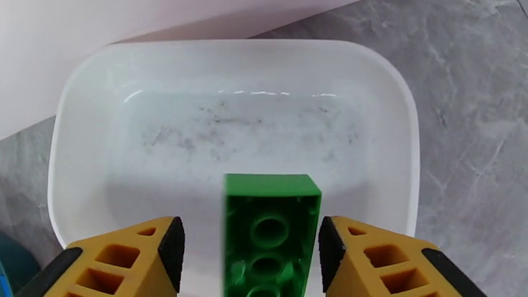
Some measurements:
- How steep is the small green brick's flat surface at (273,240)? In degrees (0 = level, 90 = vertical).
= 16°
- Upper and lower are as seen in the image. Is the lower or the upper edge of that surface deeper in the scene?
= lower
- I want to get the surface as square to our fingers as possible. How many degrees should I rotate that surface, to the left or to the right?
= turn it right by 2°
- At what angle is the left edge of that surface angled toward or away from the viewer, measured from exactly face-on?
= toward by 2°
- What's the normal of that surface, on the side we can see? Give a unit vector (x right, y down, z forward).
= x=0.01, y=0.15, z=-0.99
